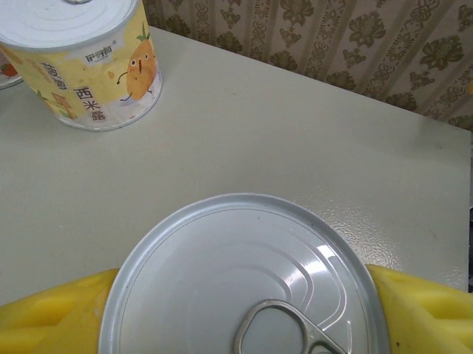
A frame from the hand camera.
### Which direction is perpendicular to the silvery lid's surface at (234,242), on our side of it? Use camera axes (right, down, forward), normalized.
(0.02, -0.52, -0.86)

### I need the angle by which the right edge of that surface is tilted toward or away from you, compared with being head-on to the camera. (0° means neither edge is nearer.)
away by 1 deg

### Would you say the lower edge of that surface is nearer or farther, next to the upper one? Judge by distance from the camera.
nearer

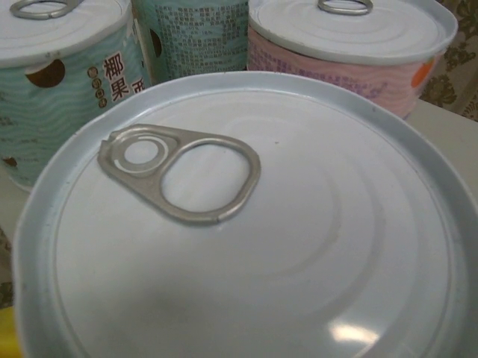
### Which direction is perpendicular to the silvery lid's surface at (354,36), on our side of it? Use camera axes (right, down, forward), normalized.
(0.02, -0.66, -0.75)

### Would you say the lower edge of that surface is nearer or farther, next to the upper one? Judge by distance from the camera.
nearer

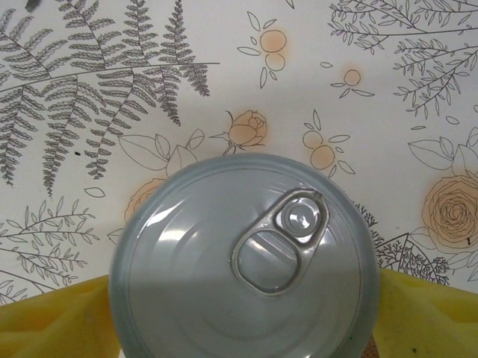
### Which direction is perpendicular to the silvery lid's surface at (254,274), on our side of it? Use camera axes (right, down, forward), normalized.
(0.08, 0.01, -1.00)

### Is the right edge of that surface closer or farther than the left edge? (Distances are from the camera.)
farther

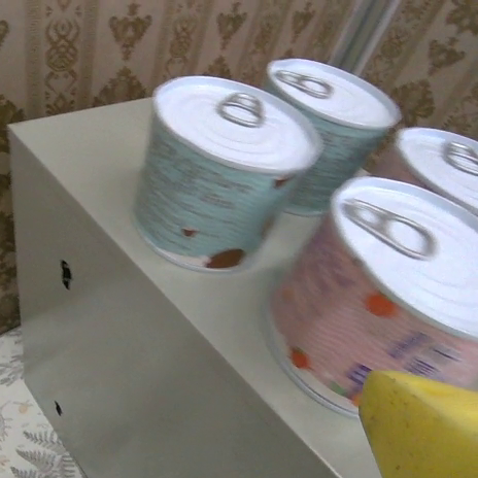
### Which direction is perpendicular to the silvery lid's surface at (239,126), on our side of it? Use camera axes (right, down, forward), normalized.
(0.36, -0.68, -0.64)

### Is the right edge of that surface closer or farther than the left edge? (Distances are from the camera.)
farther

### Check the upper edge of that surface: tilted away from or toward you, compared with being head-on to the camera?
away

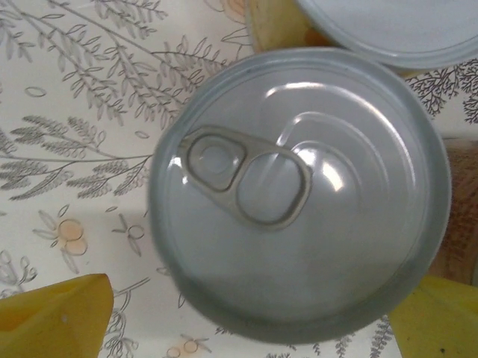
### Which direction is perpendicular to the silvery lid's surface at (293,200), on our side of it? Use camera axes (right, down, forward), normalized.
(0.03, 0.15, -0.99)

